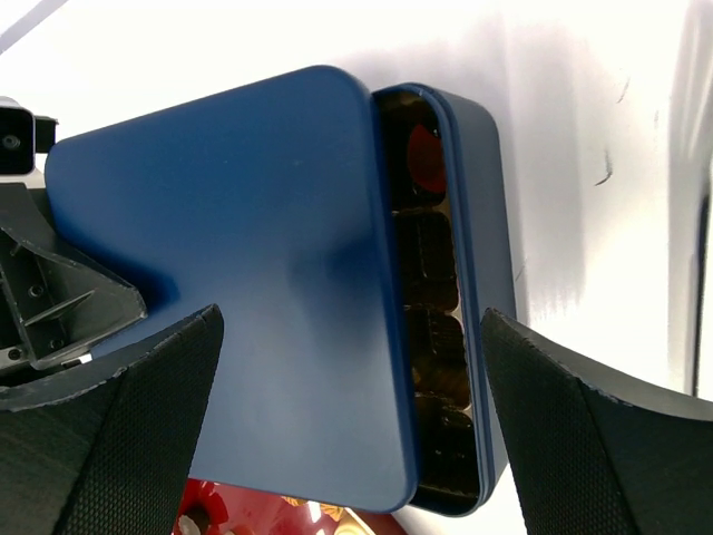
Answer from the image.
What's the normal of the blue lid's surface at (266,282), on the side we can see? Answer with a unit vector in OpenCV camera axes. [-0.41, 0.19, -0.89]
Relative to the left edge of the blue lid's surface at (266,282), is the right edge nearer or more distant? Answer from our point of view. Nearer.
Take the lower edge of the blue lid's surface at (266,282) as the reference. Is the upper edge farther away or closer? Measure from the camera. Closer.
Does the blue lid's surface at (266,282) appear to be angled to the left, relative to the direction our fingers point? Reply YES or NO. YES
